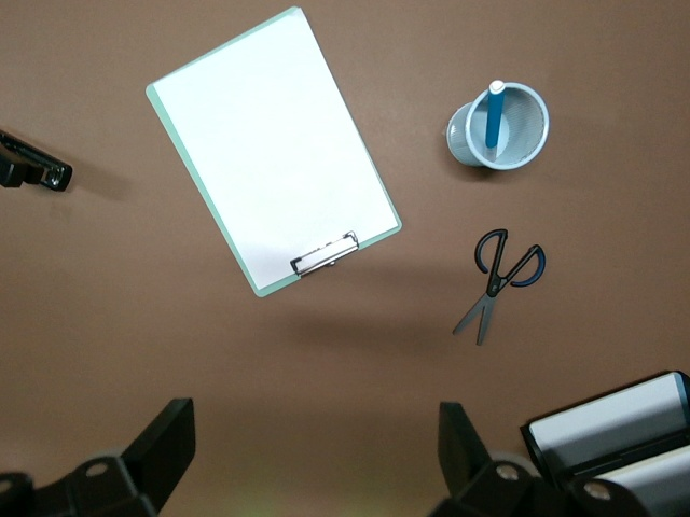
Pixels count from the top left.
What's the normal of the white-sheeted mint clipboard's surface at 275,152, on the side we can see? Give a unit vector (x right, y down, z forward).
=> (-0.02, 0.17, -0.99)
